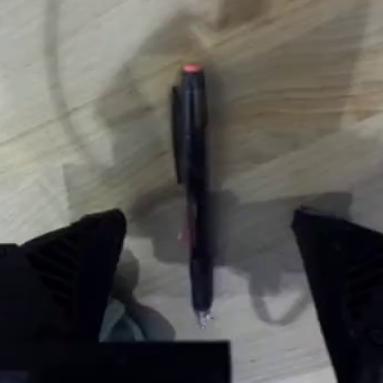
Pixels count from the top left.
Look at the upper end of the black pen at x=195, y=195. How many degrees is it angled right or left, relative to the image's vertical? Left by 4 degrees
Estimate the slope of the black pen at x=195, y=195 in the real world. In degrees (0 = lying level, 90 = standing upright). 1 degree
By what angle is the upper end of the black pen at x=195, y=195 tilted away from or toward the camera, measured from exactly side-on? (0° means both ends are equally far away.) Toward by 29 degrees
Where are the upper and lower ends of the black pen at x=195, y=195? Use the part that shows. x=185, y=64 and x=205, y=327
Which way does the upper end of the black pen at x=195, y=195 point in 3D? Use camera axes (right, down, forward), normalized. (-0.07, -0.90, -0.43)
